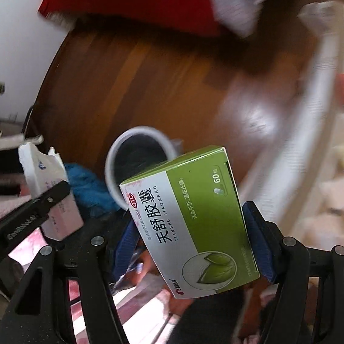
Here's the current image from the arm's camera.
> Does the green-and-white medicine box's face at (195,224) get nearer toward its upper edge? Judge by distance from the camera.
Yes
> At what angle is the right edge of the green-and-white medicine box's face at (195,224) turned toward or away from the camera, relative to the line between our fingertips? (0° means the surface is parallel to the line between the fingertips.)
Toward by 1 deg
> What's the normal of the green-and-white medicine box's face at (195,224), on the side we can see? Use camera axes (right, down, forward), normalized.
[-0.13, 0.14, -0.98]
